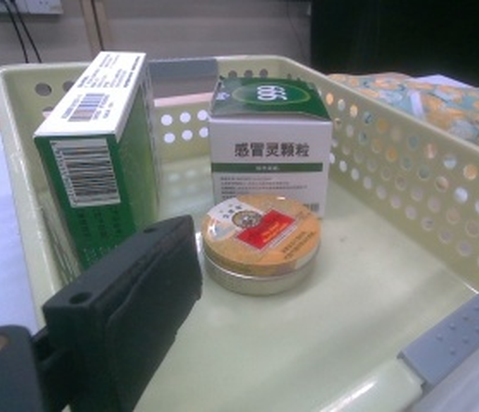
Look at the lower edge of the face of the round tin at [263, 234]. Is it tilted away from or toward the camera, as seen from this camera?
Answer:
Toward the camera
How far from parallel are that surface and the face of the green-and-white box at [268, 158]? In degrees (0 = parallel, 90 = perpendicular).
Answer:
84°
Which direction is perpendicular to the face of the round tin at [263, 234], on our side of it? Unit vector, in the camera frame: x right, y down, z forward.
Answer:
x=-0.02, y=-0.78, z=-0.63
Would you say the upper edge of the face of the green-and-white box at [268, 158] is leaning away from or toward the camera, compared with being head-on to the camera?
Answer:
Toward the camera
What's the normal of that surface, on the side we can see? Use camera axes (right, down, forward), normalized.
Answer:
x=-0.01, y=0.54, z=-0.84
